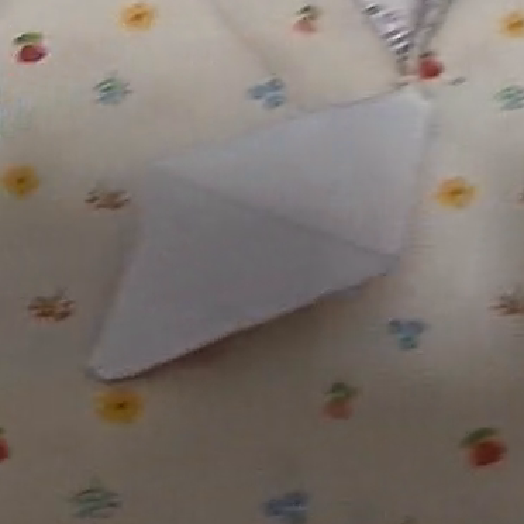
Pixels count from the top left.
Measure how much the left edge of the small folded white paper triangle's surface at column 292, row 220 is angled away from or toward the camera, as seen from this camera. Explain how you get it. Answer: Normal (right, down, forward): x=0.00, y=-0.21, z=-0.98
Result: toward the camera by 2 degrees
